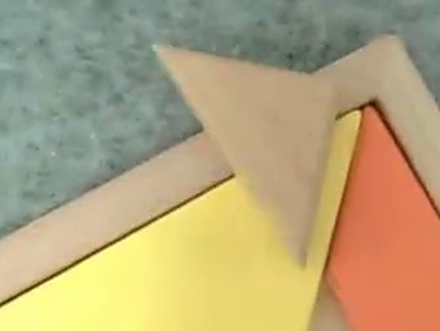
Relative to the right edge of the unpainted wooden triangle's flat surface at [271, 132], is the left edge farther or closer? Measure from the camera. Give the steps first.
Normal (right, down, forward): x=0.28, y=-0.27, z=-0.92
Result: closer
